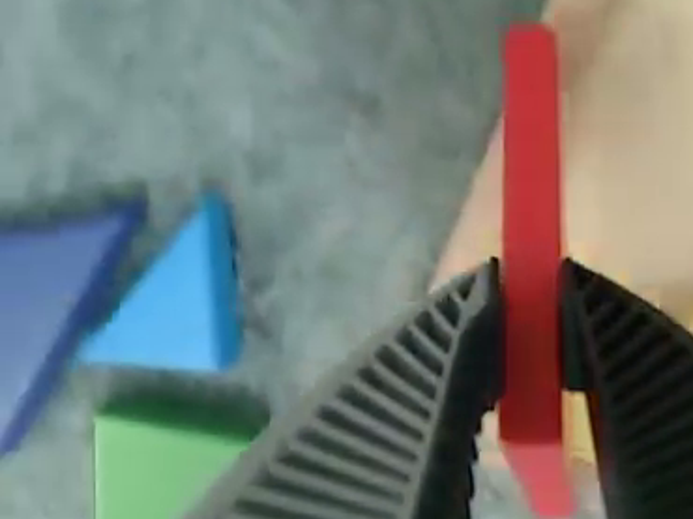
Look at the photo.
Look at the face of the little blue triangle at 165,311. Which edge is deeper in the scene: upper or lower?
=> the lower edge
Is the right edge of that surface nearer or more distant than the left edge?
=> nearer
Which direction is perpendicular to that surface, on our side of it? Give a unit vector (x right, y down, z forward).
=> [-0.41, 0.28, -0.87]
